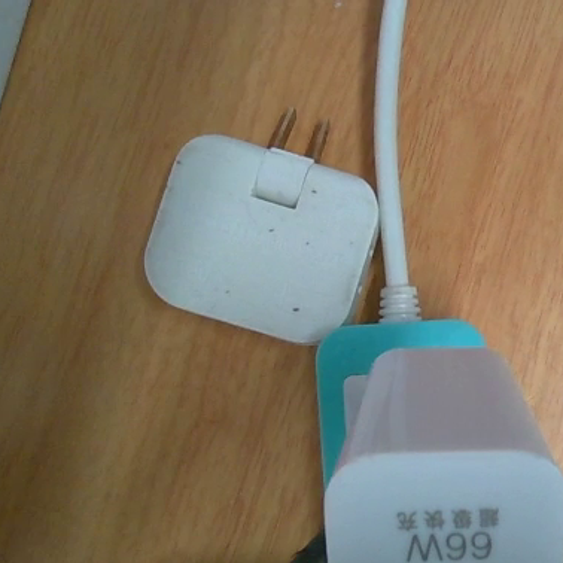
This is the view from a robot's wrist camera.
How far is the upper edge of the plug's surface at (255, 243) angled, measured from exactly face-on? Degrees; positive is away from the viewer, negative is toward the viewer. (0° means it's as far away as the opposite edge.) 13
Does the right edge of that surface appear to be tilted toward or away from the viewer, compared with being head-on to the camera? toward
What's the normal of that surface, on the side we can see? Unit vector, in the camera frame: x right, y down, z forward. (-0.20, -0.16, -0.97)
